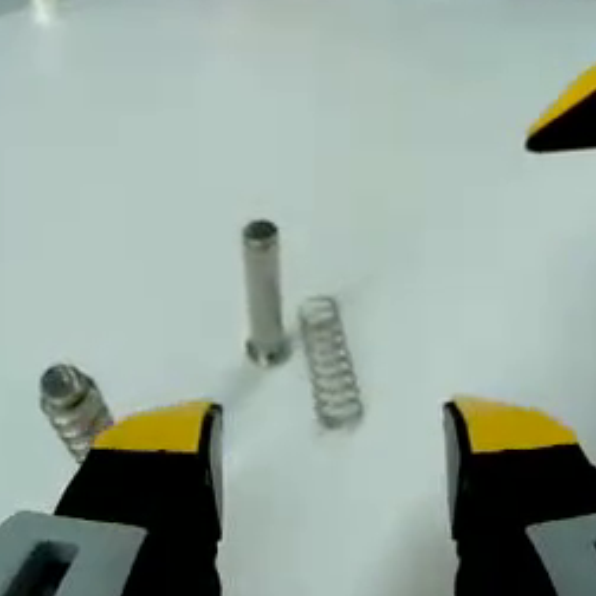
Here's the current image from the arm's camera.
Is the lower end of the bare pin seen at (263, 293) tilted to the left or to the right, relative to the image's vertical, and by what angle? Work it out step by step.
Ends: lower (269, 365); upper (259, 220)
Result: To the right by 4 deg
